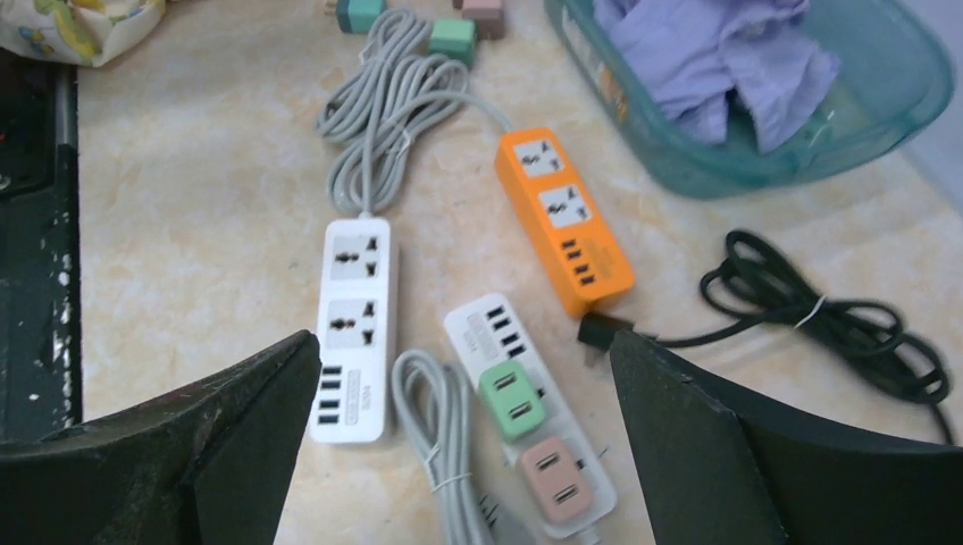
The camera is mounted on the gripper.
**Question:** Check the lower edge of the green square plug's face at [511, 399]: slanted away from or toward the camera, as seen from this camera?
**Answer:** Toward.

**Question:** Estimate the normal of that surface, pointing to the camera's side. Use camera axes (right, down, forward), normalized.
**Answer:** [0.00, -0.46, -0.89]

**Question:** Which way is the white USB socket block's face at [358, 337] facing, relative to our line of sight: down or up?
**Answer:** Up.

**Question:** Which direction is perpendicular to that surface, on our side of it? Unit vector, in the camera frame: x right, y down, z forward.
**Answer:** [-0.02, -0.36, -0.93]

